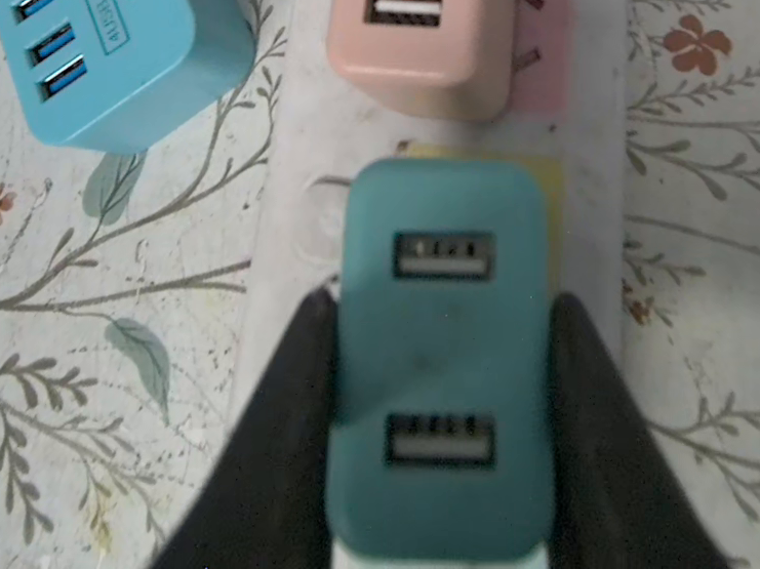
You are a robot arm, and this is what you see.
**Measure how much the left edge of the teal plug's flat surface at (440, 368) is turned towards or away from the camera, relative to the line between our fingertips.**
Away by 2 deg.

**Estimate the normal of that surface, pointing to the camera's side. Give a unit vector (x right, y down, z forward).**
[-0.12, 0.04, -0.99]

